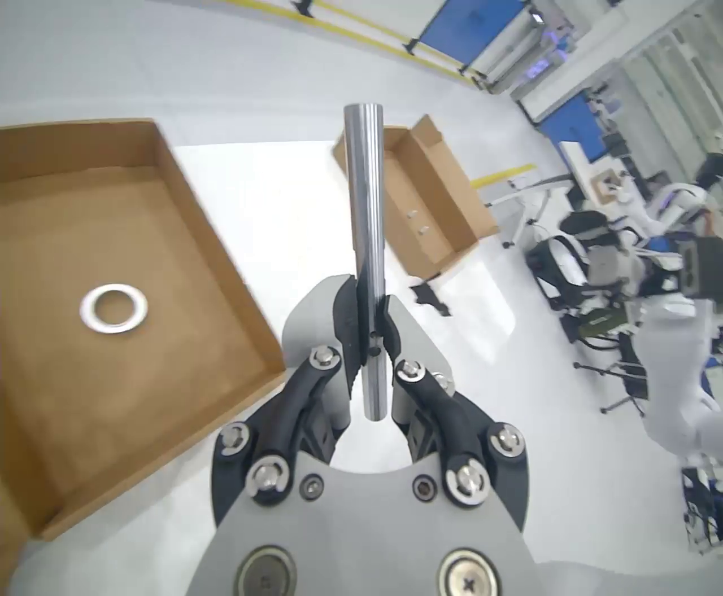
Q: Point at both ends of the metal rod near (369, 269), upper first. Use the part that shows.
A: (362, 103) and (376, 420)
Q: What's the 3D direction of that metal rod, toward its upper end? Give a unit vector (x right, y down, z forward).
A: [-0.05, -0.93, -0.36]
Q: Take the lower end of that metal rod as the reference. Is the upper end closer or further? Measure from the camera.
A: closer
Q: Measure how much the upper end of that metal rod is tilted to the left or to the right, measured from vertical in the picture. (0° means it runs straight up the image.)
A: 2° left
